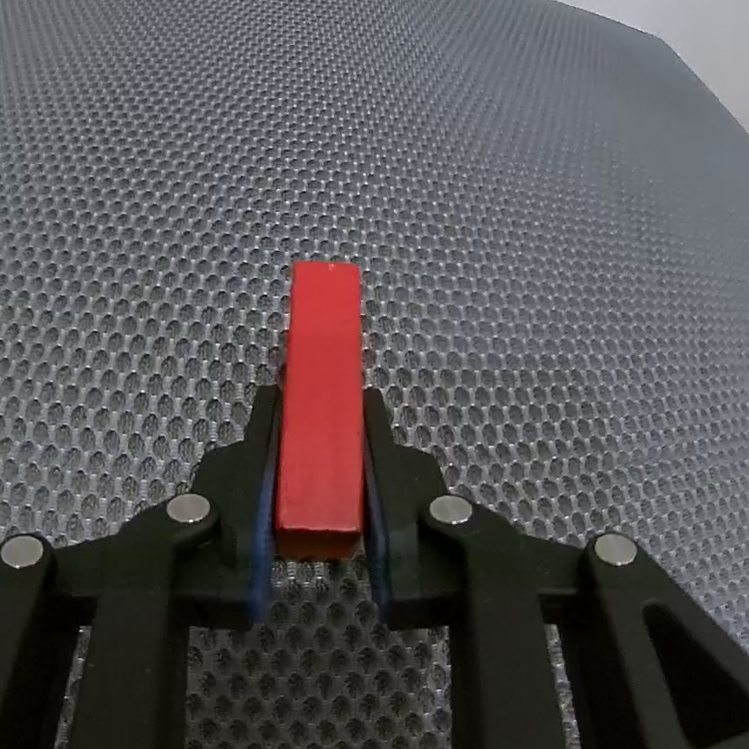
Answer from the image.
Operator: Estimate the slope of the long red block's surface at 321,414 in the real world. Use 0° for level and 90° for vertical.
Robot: 6 deg
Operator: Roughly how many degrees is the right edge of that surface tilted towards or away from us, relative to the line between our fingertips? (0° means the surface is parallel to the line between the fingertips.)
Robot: 3 deg away
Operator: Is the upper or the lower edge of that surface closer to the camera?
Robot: Lower
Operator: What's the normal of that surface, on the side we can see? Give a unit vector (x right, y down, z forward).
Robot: (0.15, -0.53, -0.83)
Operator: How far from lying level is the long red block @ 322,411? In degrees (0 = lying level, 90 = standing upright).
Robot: 4 deg
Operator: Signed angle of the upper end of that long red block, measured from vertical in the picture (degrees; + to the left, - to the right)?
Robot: -3
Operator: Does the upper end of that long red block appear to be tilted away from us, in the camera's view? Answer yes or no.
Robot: Yes
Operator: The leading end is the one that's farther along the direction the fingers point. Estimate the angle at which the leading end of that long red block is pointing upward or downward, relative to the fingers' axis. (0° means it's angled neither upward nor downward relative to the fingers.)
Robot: 31 deg up
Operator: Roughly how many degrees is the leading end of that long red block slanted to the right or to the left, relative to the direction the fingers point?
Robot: 3 deg right
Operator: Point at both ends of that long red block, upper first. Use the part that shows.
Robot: 329,262 and 315,559
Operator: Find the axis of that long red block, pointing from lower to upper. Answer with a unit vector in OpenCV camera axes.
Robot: (-0.02, -0.84, 0.54)
